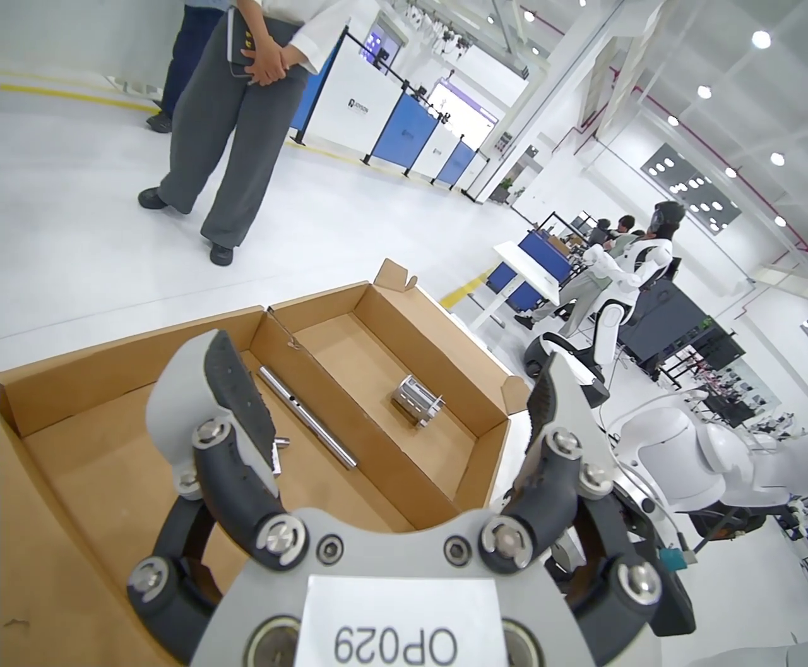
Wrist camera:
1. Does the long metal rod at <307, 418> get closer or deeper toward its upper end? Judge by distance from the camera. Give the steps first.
Ends: upper <259, 367>; lower <355, 467>
Axis, lower to upper (right, down, forward): [-0.73, -0.68, 0.11]
Result: Deeper.
